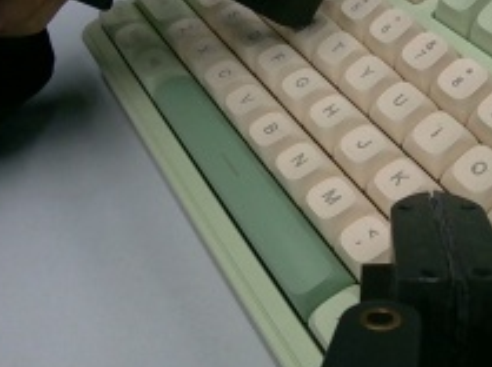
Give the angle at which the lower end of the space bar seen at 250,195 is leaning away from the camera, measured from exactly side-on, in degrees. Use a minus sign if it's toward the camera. -44
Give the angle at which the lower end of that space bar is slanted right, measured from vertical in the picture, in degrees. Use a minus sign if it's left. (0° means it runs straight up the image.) 35
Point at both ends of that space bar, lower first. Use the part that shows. 326,302 and 170,79
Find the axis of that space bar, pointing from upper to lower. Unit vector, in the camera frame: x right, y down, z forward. [0.42, 0.61, -0.67]
